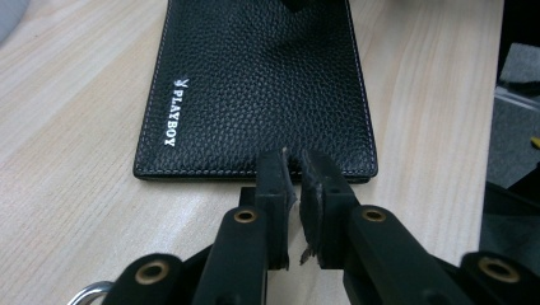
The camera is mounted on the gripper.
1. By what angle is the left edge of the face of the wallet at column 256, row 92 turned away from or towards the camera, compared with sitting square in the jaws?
4° towards
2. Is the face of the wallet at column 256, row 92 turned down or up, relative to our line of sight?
up
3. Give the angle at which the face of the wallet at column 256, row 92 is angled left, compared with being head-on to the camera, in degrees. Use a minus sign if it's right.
-2
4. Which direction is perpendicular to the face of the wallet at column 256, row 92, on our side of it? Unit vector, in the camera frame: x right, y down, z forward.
[0.07, -0.41, -0.91]
